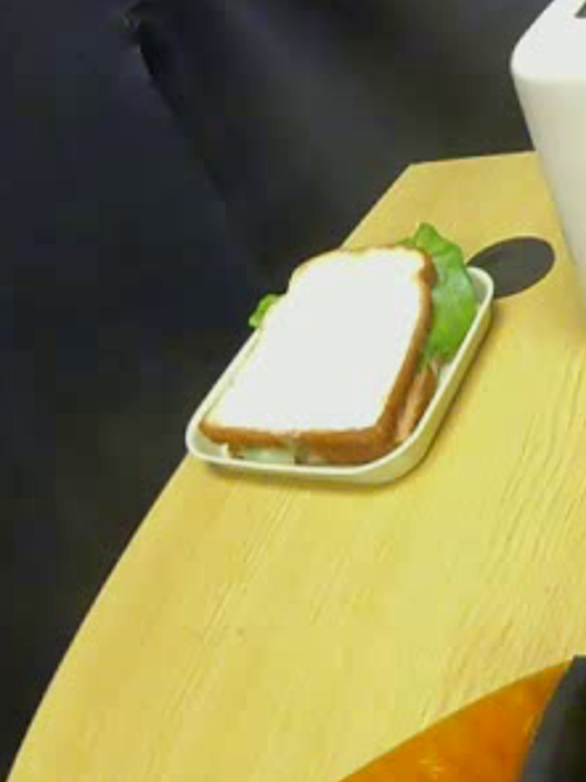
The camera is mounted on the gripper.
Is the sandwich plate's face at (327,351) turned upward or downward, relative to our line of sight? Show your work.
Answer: Normal (right, down, forward): x=-0.43, y=-0.63, z=-0.64
Result: up
